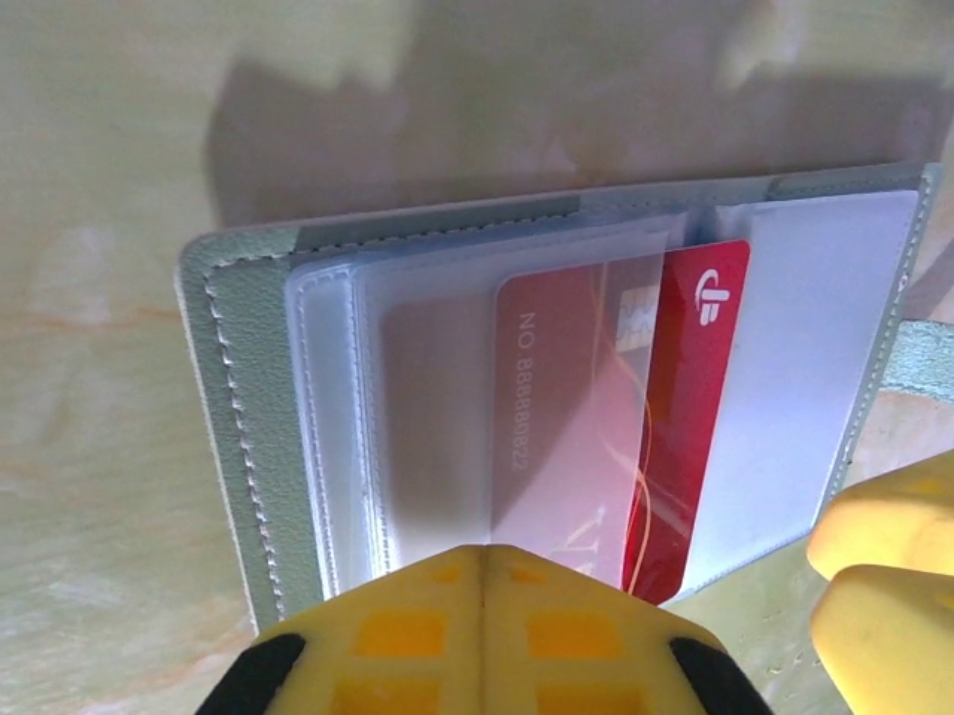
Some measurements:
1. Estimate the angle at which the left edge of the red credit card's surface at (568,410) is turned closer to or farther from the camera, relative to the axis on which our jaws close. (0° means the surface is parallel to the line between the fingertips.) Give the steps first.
Normal (right, down, forward): (0.47, 0.36, -0.81)
Line between the fingertips: (1.00, 0.01, -0.02)
Result: 29 degrees closer.
